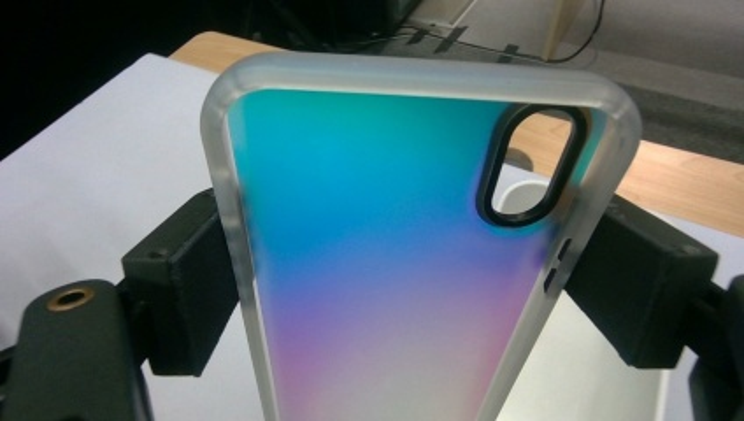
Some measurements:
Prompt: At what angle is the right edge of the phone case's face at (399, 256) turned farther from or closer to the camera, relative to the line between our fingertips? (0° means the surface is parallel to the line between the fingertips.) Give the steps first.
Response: Normal (right, down, forward): x=-0.02, y=0.53, z=-0.85
Line between the fingertips: x=1.00, y=0.01, z=0.01
Result: closer by 1 degree

